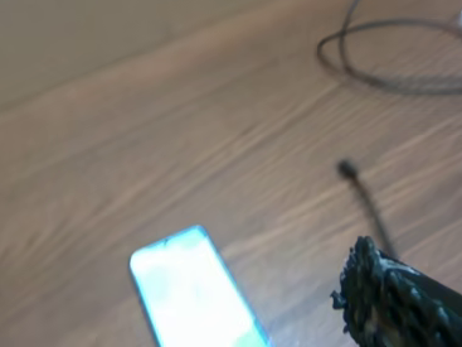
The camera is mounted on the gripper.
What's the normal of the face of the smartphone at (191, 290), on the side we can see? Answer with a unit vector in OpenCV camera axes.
[-0.06, -0.65, -0.76]
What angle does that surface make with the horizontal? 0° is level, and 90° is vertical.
2°
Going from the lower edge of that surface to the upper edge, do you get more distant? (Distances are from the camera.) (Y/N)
Y
